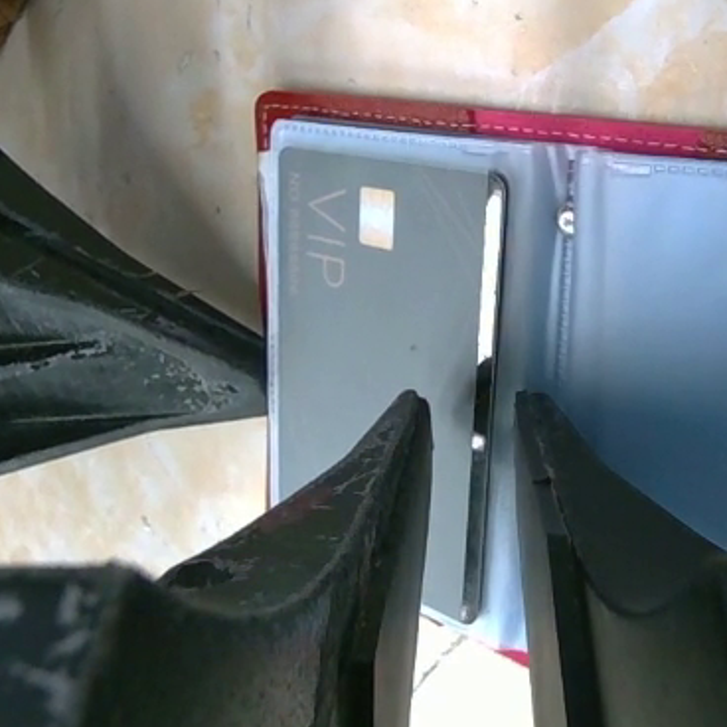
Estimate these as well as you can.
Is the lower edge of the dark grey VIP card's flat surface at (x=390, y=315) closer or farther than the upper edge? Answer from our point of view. Farther.
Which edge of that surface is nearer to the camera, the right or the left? Right.
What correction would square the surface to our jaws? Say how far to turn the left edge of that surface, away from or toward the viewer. Turn it 35 deg toward the viewer.
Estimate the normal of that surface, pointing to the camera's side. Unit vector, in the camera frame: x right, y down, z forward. x=-0.68, y=0.24, z=-0.70
